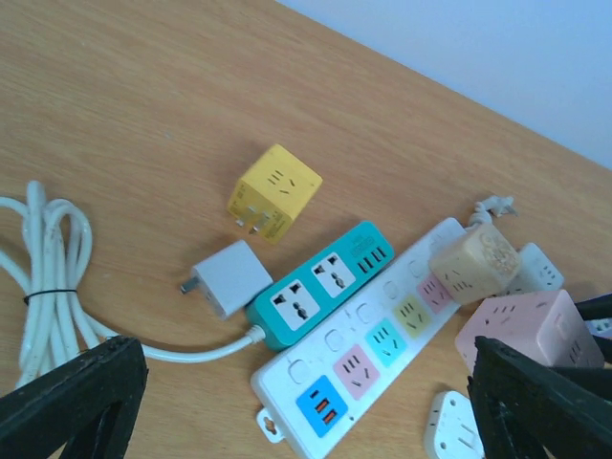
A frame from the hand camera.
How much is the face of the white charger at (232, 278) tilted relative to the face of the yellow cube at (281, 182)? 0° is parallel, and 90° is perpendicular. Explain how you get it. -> Normal (right, down, forward): [0.37, -0.43, -0.82]
Other normal: [0.38, -0.42, -0.82]
Result: 1 deg
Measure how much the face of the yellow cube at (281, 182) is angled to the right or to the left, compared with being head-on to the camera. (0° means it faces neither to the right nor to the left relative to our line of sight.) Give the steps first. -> Normal (right, down, forward): [0.38, -0.42, -0.82]
Result: 23 deg to the right
